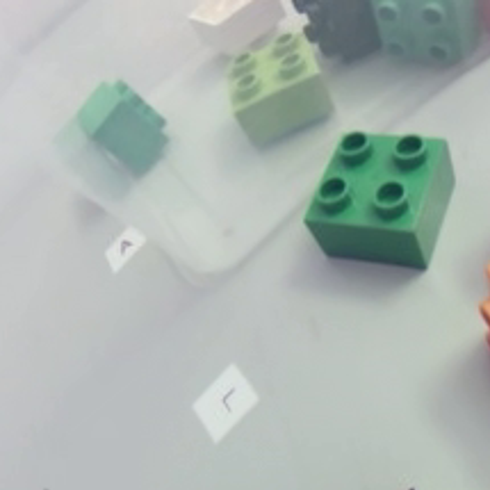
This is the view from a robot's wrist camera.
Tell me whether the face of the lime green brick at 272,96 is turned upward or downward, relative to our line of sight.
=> Down.
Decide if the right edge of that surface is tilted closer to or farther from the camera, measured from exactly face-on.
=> Farther.
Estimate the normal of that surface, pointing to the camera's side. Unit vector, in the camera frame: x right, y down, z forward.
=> [0.53, 0.62, -0.58]
